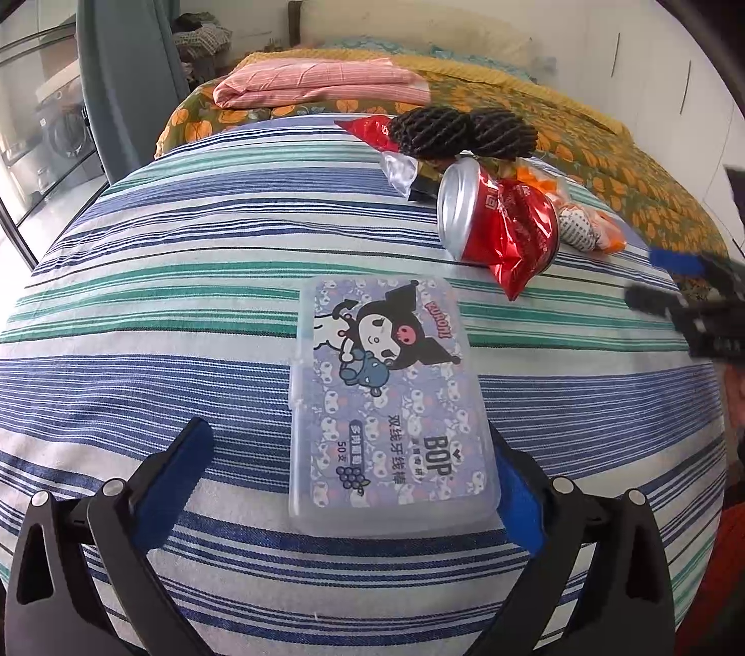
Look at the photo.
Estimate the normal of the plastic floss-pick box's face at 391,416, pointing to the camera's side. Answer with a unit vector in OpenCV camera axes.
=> (0.09, -0.57, -0.82)
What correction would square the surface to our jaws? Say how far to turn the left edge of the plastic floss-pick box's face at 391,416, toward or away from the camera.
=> turn it 1 degree toward the camera
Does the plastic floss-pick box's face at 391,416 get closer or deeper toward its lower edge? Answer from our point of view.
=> closer
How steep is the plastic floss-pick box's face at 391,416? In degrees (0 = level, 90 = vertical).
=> 2 degrees
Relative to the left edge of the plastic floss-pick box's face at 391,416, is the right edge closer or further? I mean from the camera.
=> further
